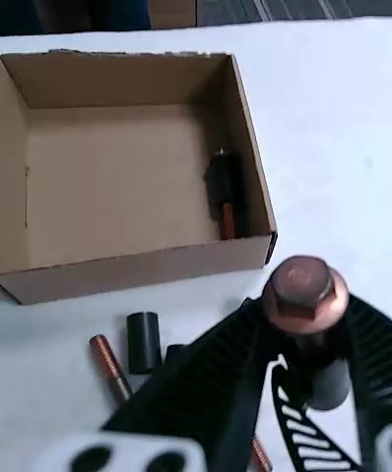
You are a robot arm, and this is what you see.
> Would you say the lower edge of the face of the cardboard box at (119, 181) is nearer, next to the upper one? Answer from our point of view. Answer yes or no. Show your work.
Normal (right, down, forward): [-0.02, -0.44, -0.90]
Result: Yes.
